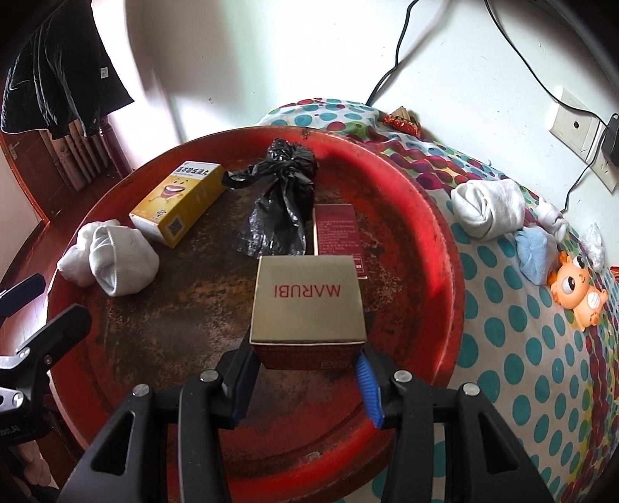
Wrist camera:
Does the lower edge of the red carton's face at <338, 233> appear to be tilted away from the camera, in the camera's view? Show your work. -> Normal (right, down, forward): x=-0.02, y=-0.63, z=-0.78
Result: No
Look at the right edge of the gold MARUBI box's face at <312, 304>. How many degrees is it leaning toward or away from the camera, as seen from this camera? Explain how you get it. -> Normal (right, down, forward): x=0.00, y=-0.62, z=-0.78
Result: Away by 1 degree
